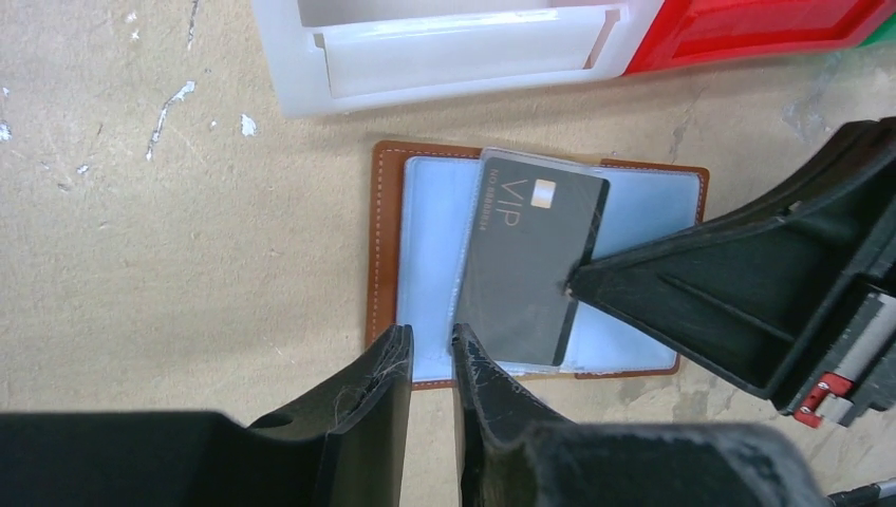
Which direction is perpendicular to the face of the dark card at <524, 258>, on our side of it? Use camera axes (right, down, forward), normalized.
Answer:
[0.19, 0.20, -0.96]
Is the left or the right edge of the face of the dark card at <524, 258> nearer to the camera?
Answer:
the left edge
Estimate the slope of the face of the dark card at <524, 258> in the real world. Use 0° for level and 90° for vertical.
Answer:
6°
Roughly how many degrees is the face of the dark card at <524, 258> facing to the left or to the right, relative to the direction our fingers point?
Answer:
14° to the right
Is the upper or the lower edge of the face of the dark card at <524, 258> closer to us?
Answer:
the upper edge
